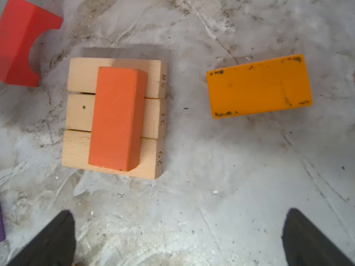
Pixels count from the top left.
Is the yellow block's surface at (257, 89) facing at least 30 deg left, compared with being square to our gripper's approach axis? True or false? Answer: False.
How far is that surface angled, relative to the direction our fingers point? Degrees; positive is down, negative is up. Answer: -32
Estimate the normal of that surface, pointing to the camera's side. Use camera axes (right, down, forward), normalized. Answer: x=-0.29, y=0.09, z=-0.95
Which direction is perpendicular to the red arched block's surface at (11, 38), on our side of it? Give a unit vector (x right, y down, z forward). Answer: x=-0.30, y=0.08, z=-0.95
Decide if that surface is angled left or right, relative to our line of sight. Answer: Left.
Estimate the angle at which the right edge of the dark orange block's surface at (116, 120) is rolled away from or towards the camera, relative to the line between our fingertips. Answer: 17 deg towards the camera.
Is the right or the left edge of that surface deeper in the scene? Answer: The left edge.
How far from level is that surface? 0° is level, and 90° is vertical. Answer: 1 deg.
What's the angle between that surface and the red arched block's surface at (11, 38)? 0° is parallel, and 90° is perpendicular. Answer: 0 deg.
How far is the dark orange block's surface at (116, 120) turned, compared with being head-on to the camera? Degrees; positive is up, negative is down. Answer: -2
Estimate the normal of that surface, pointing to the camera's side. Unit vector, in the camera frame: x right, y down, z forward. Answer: x=-0.30, y=0.08, z=-0.95
